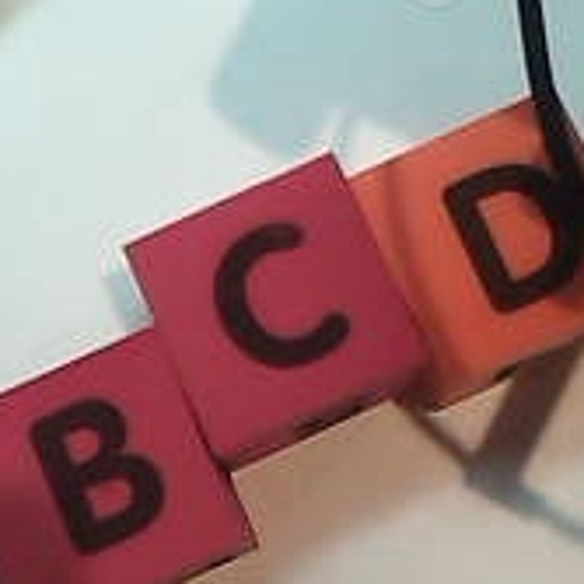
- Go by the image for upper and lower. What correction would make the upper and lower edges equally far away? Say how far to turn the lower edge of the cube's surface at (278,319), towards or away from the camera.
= Turn it 8 degrees away from the camera.
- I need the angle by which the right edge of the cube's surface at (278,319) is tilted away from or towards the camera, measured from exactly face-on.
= 3 degrees towards the camera.
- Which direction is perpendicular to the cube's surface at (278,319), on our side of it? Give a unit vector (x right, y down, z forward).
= (-0.05, -0.16, -0.99)
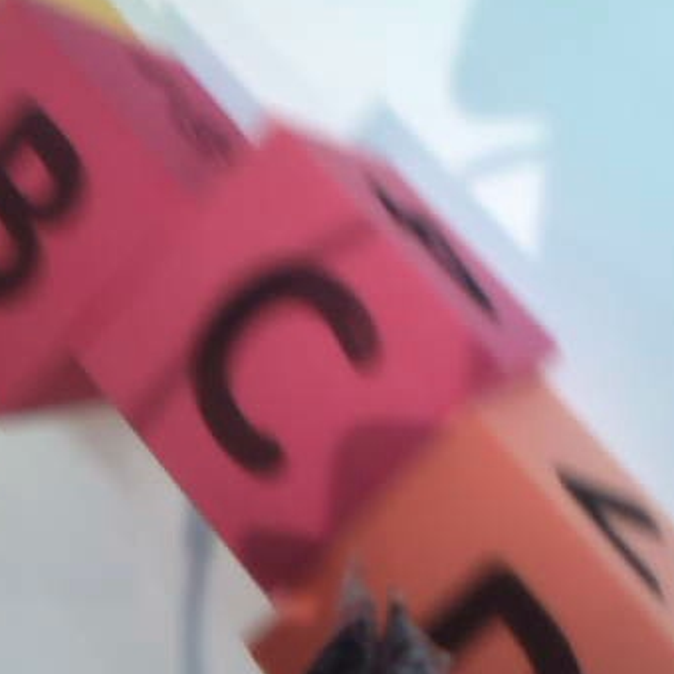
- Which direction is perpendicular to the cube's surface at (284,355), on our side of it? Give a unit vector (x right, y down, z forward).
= (-0.41, 0.07, -0.91)
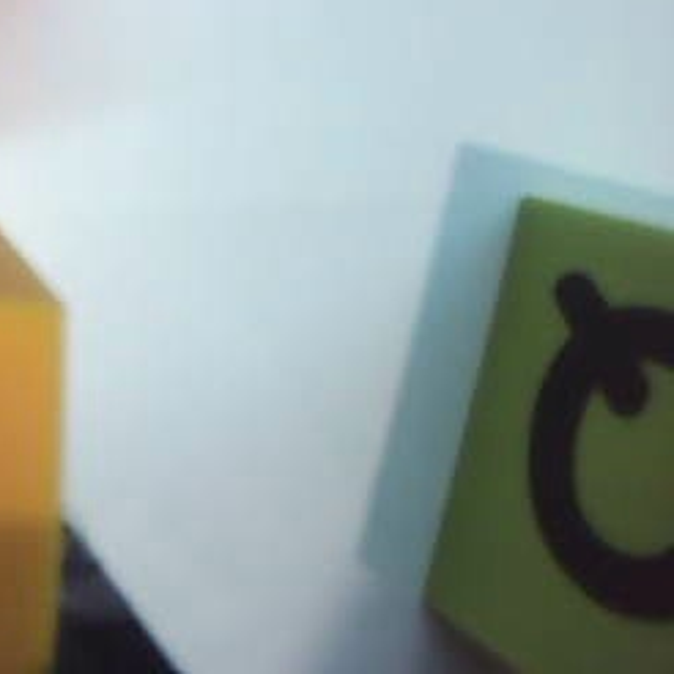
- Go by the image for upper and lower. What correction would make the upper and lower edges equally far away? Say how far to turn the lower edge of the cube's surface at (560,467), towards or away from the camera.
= Turn it 9 degrees away from the camera.
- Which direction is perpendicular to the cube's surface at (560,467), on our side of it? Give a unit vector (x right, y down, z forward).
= (-0.79, -0.16, -0.59)
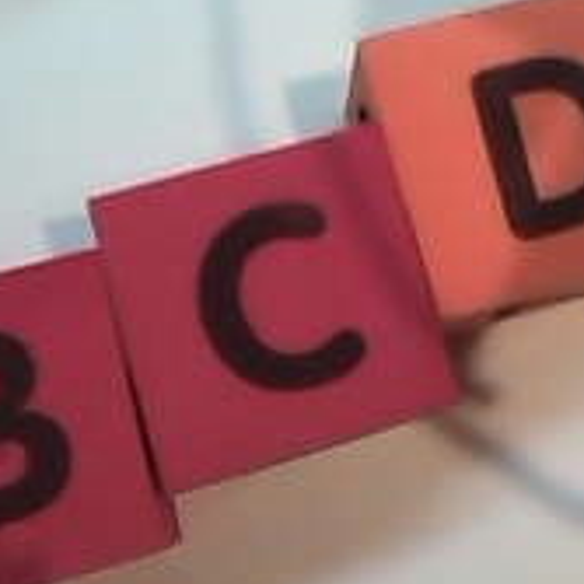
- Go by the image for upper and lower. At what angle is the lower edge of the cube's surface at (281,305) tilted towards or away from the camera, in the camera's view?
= 5 degrees towards the camera.
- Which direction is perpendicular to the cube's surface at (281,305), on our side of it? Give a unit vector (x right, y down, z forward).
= (0.02, -0.10, -0.99)
